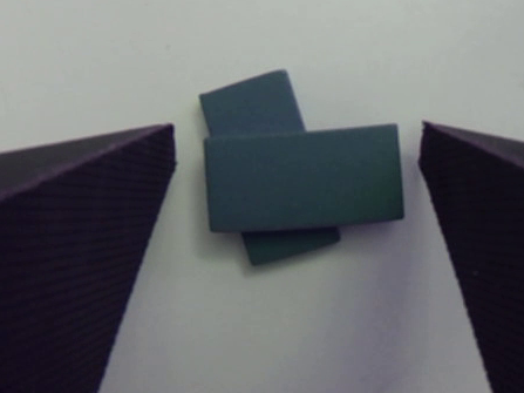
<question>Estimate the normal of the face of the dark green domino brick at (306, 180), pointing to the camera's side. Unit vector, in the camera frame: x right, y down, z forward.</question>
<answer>[-0.10, 0.15, -0.98]</answer>
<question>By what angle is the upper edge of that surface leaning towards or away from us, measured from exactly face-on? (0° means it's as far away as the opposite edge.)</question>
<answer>7° towards us</answer>
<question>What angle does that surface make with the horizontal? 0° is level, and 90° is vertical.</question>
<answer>2°</answer>
